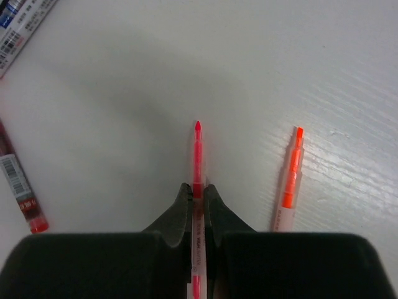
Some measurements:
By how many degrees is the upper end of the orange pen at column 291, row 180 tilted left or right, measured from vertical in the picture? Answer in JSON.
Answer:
{"direction": "right", "degrees": 10}
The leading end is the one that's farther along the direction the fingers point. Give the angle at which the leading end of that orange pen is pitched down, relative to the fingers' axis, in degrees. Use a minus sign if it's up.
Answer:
-46
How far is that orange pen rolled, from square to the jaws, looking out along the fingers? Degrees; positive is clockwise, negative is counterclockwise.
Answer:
12
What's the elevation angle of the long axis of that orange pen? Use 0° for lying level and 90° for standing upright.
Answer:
1°
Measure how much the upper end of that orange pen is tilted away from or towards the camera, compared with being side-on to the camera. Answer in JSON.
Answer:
{"direction": "towards", "degrees": 8}
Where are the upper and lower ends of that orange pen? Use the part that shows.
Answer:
column 300, row 127 and column 281, row 233
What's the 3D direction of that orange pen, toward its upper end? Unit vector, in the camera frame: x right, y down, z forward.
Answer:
[0.14, -0.99, -0.07]
